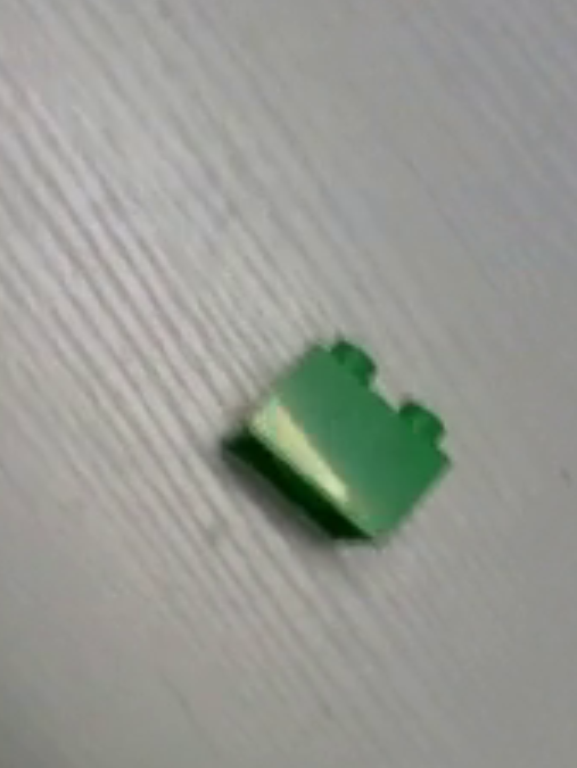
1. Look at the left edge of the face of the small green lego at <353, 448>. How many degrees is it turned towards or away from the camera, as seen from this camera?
9 degrees towards
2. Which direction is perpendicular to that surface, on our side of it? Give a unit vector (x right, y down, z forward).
[0.11, -0.08, -0.99]
